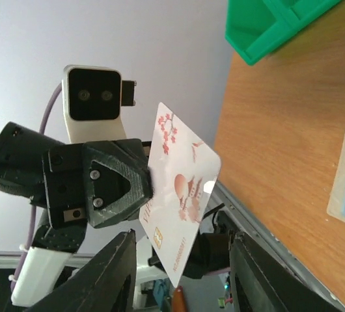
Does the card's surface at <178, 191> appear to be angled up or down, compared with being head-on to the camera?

Down.

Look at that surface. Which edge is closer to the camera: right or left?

Right.

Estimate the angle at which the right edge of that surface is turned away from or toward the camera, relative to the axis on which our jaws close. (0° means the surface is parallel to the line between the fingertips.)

57 deg toward.

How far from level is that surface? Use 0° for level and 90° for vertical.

21 deg.

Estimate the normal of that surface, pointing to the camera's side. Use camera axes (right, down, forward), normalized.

[-0.86, 0.10, -0.50]

